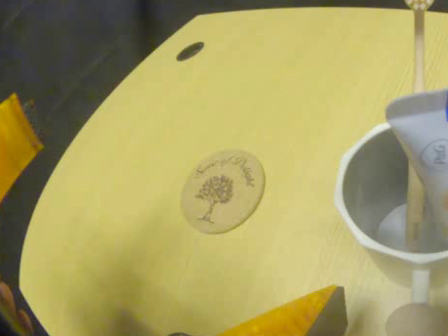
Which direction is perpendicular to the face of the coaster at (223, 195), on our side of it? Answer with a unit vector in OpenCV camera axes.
(-0.48, -0.55, -0.69)
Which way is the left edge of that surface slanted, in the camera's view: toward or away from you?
Away
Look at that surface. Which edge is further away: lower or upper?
Upper
